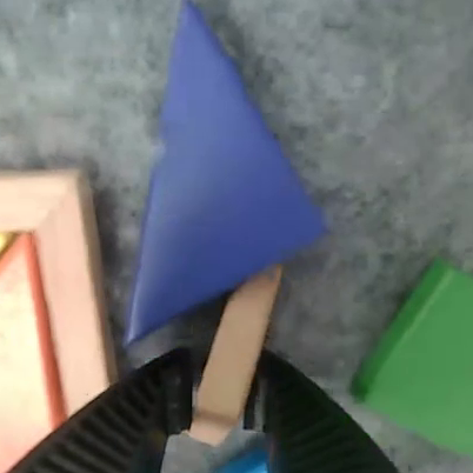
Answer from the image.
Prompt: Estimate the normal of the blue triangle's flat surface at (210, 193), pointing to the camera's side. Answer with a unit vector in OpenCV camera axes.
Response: (-0.03, 0.26, -0.96)

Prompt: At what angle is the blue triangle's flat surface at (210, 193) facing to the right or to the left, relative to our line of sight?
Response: 5 deg left

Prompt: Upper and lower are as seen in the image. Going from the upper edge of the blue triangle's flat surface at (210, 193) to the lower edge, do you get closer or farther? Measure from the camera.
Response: farther

